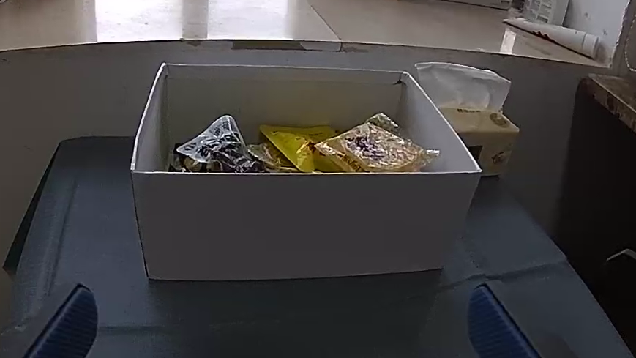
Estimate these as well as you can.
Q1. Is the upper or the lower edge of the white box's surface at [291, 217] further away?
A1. the lower edge

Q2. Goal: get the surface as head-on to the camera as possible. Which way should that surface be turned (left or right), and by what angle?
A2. turn it 10° left

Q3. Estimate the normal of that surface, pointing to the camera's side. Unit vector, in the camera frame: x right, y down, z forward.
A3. [0.18, 0.60, -0.78]

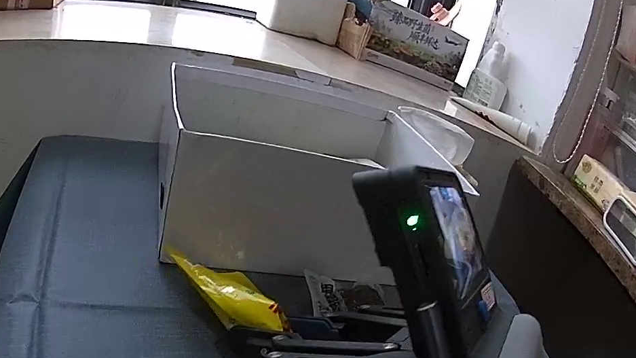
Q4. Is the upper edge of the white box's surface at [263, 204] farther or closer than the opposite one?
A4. closer

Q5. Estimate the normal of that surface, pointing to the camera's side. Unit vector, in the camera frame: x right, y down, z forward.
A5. [0.30, 0.49, -0.82]

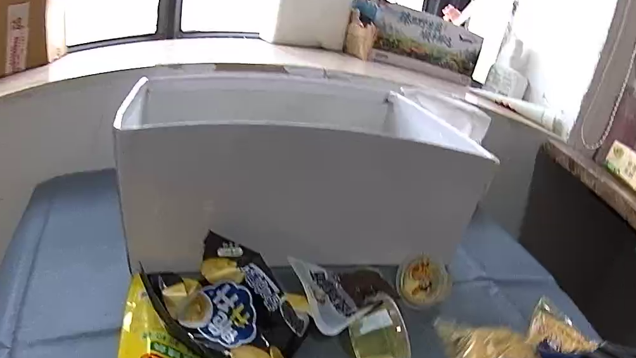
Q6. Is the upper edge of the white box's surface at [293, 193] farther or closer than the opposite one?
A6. closer

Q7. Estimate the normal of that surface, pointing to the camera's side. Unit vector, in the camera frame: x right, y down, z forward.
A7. [0.28, 0.42, -0.86]

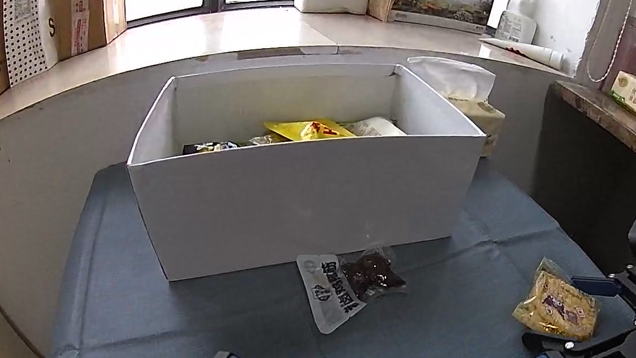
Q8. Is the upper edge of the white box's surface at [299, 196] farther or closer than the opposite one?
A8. closer

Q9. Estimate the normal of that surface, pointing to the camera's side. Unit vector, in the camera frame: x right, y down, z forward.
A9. [0.21, 0.55, -0.81]

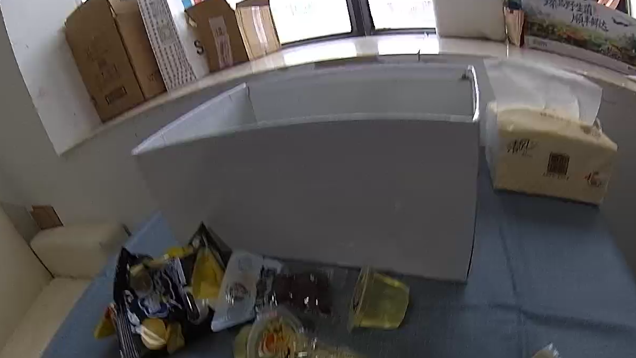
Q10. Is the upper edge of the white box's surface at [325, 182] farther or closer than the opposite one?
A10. closer

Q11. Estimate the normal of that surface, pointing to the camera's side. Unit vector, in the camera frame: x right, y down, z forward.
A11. [-0.37, 0.48, -0.79]

